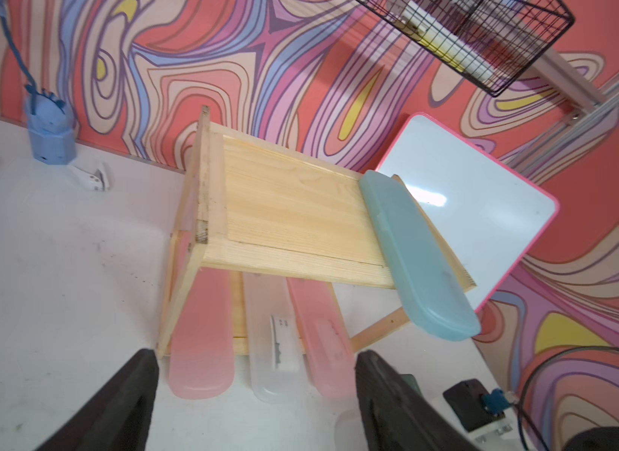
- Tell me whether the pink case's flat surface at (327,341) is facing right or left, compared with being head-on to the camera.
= Right.
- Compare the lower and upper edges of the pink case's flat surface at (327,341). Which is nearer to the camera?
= The lower edge.
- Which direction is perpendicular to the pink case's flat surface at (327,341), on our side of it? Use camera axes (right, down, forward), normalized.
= x=0.50, y=-0.62, z=-0.61
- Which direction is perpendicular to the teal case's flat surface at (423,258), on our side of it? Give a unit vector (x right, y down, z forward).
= x=0.48, y=-0.64, z=-0.60
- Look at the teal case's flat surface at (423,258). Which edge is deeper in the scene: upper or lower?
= The upper edge.
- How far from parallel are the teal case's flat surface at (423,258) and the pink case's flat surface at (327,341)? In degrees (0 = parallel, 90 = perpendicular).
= 2 degrees.
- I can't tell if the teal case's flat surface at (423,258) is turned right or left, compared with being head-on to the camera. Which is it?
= Right.
